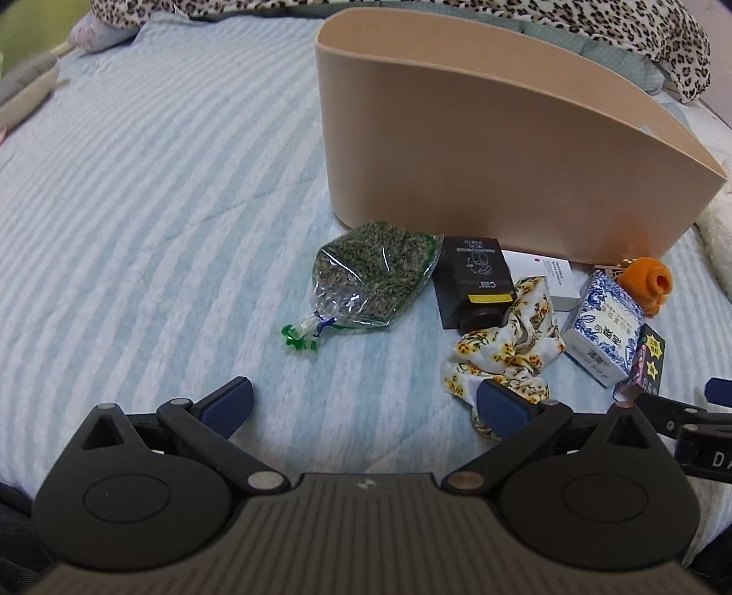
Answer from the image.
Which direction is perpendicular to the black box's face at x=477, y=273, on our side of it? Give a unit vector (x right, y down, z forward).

(0.07, -0.55, -0.83)

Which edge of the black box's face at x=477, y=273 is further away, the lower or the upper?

upper

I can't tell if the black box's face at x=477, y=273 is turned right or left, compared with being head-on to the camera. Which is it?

right

